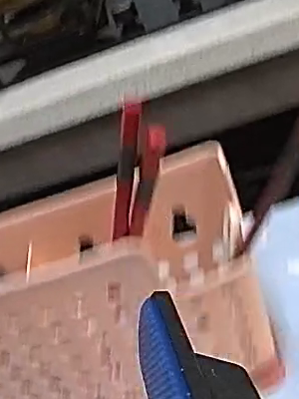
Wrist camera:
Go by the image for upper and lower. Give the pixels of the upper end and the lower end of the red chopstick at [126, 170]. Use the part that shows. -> [132, 99] and [118, 241]
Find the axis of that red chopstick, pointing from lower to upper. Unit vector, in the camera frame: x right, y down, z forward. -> x=0.10, y=-0.76, z=-0.64
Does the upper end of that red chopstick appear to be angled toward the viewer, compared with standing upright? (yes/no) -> Yes
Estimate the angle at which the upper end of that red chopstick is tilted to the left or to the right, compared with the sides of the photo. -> 6° right
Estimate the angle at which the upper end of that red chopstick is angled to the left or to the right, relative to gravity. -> 23° right
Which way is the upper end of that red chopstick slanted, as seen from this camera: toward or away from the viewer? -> Toward
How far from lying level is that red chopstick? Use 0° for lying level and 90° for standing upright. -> 64°
